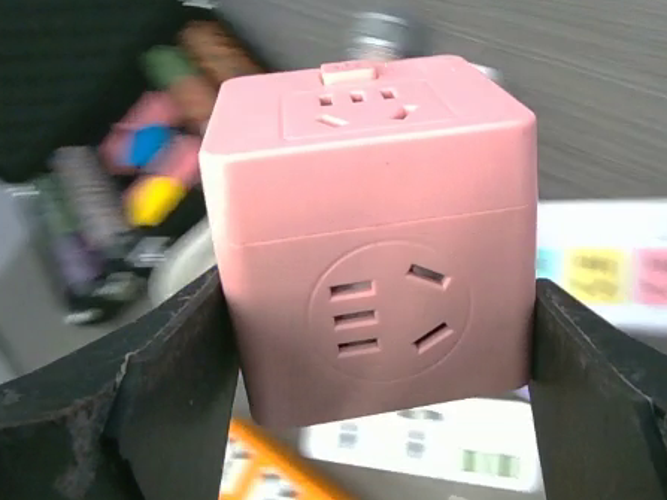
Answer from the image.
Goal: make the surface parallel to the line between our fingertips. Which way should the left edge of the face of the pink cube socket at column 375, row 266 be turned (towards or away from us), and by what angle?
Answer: turn it away from us by 6°
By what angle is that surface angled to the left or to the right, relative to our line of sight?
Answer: to the right by 4°
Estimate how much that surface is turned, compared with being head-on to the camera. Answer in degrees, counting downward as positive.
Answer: 27
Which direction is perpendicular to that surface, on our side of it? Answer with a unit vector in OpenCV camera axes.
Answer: (0.01, 0.43, -0.90)
